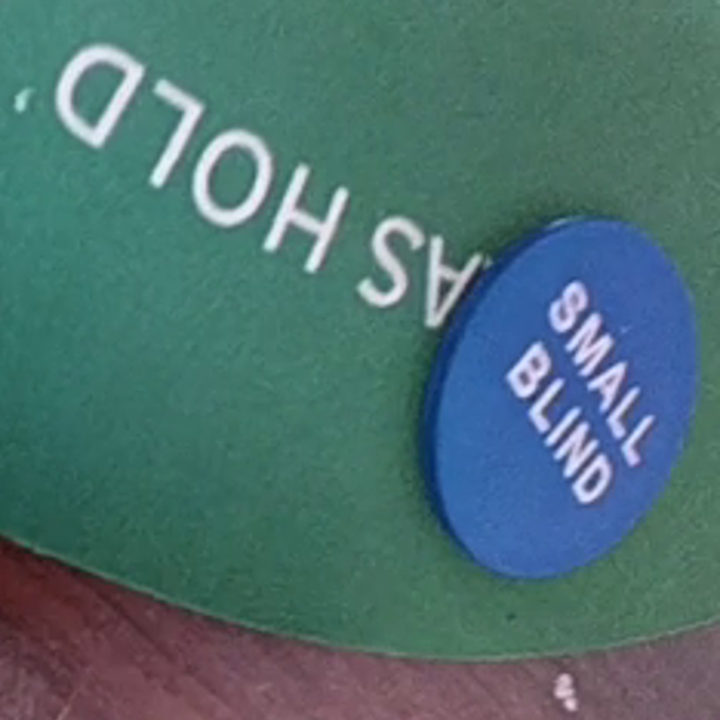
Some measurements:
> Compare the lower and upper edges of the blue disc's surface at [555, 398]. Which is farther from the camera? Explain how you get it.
Normal (right, down, forward): [0.48, 0.22, -0.85]
Result: Lower.
